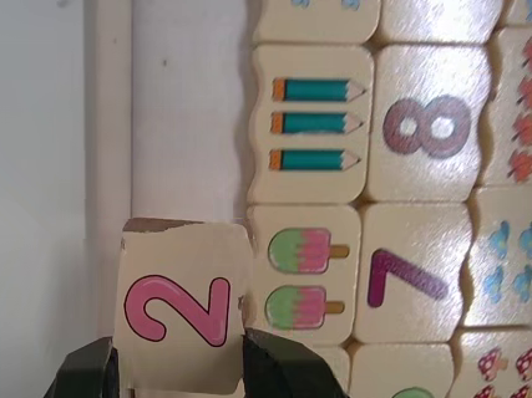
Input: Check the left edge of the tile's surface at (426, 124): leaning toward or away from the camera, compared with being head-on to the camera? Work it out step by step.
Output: Normal (right, down, forward): x=0.27, y=0.02, z=-0.96
Result: Toward
